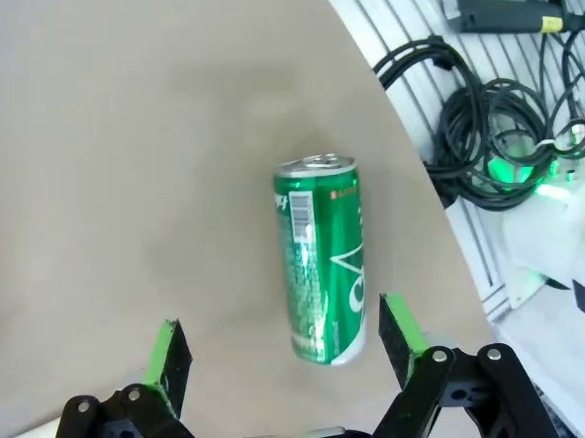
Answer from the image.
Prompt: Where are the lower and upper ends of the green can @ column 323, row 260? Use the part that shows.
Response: column 329, row 365 and column 313, row 155

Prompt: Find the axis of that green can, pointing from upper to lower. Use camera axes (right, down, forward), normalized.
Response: (0.10, 0.95, 0.29)

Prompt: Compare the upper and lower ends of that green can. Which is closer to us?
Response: Upper

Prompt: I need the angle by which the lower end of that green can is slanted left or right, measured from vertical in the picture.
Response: 4 degrees right

